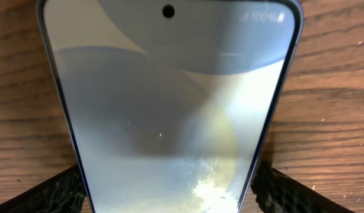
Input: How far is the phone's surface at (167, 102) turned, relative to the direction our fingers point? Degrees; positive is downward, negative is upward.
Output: 1
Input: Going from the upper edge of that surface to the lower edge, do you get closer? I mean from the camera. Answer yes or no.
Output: No
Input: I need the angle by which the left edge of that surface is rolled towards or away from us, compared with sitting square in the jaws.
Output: 1° away from us
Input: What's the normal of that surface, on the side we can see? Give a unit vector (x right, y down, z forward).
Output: x=0.02, y=0.45, z=-0.89
